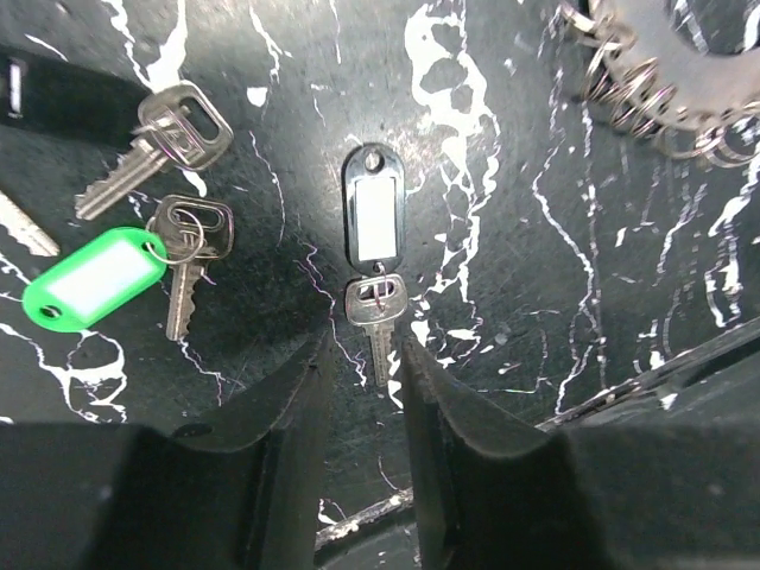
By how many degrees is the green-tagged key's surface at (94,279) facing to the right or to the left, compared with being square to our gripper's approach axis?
Right by 17°
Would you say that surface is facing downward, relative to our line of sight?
Yes
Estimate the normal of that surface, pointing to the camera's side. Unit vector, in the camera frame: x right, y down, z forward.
(0.28, 0.45, -0.85)
